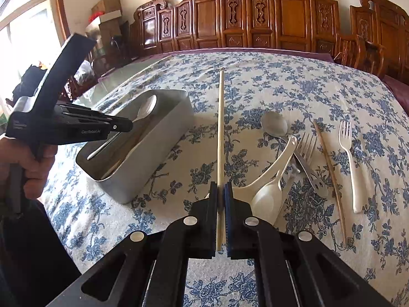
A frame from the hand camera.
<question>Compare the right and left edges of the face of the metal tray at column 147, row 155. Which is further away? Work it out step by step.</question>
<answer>Normal (right, down, forward): [0.87, 0.22, -0.43]
Result: The right edge.</answer>
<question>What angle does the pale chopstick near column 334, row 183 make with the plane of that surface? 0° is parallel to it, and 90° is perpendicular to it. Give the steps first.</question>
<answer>Ends: upper column 313, row 120; lower column 345, row 247
Axis, lower to upper (right, down, forward): [0.21, -0.74, 0.64]
Other normal: [0.87, 0.22, -0.43]
Result: 15°.</answer>
